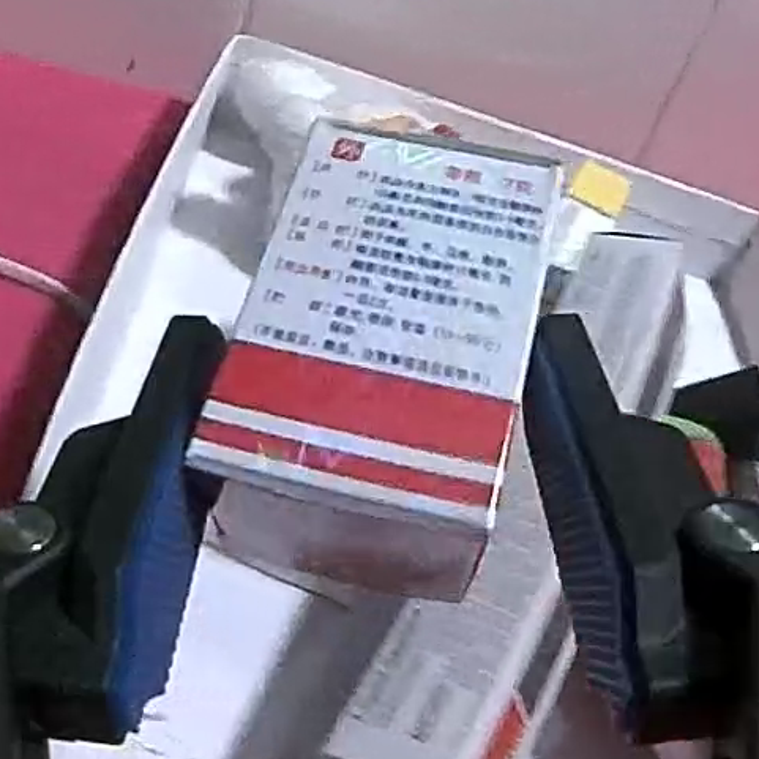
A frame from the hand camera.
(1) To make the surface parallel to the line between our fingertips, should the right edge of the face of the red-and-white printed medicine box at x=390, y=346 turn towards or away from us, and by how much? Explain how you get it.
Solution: Normal (right, down, forward): x=0.02, y=-0.42, z=-0.91
Line between the fingertips: x=1.00, y=0.00, z=0.02
Result: 0°.
